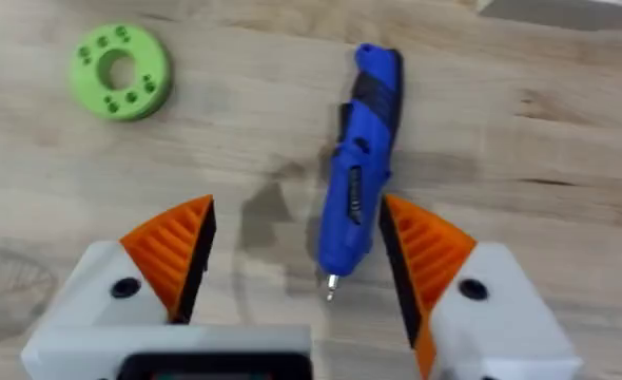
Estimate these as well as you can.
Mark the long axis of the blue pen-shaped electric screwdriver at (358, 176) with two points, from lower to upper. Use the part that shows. (329, 300) and (388, 47)
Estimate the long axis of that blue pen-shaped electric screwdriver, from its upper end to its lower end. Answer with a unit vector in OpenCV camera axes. x=-0.23, y=0.97, z=-0.03
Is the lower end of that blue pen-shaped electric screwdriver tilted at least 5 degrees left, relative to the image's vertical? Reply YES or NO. YES
